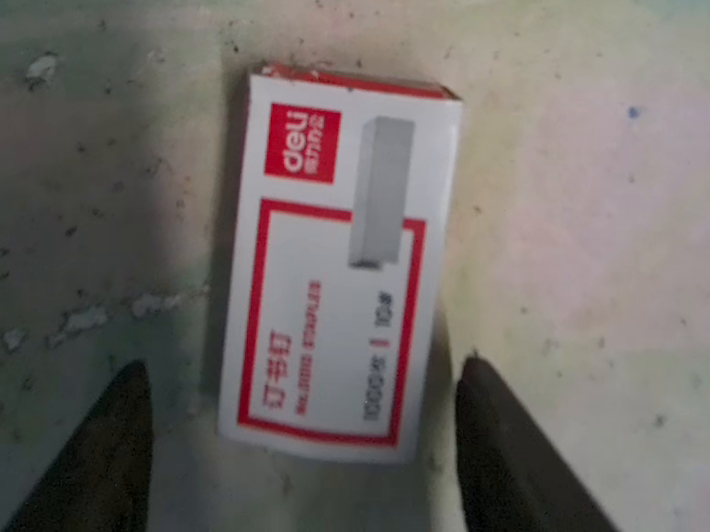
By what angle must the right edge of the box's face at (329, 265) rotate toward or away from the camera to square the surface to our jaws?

turn it 2 degrees away from the camera

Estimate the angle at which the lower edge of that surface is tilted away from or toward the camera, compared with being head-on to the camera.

24 degrees away

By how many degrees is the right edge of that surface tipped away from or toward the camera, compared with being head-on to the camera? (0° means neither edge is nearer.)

1 degree away

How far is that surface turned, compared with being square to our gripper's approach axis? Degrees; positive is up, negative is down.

23

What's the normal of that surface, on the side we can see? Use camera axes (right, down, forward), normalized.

(0.06, 0.40, -0.91)

